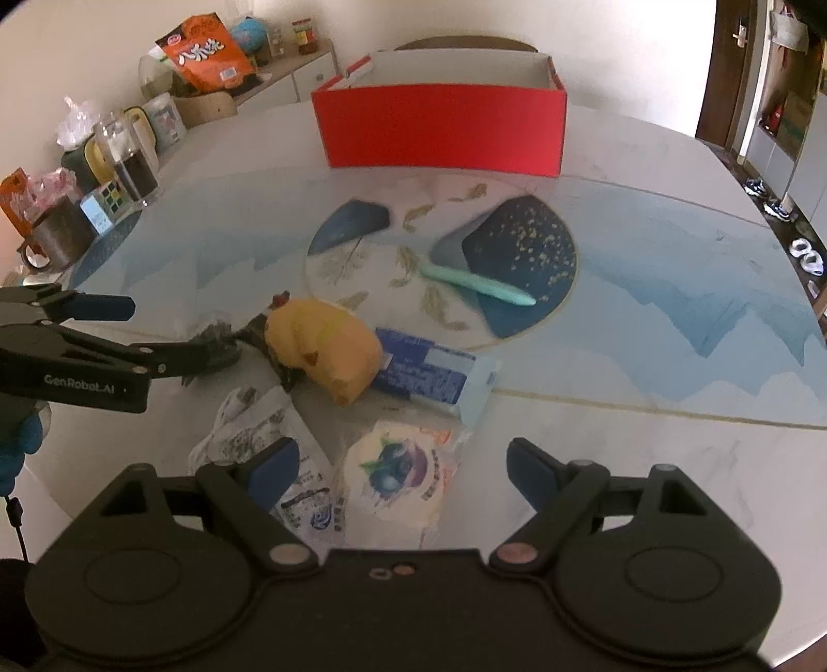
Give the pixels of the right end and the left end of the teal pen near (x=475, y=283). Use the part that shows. (x=536, y=302) and (x=413, y=265)
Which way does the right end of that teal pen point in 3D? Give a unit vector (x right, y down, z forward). x=0.86, y=0.32, z=-0.40
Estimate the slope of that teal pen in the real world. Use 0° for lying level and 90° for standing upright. 2°
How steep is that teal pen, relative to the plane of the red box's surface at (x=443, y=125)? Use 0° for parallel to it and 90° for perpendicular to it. 17°
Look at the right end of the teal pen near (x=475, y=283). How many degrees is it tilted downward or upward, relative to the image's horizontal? downward by 17°
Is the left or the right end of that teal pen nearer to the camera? the right end
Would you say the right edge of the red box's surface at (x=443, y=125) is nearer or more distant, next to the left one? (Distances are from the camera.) nearer
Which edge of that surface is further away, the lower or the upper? the lower edge
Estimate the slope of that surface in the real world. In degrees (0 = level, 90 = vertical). 87°
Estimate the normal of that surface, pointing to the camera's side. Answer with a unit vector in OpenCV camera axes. x=-0.22, y=0.82, z=-0.53
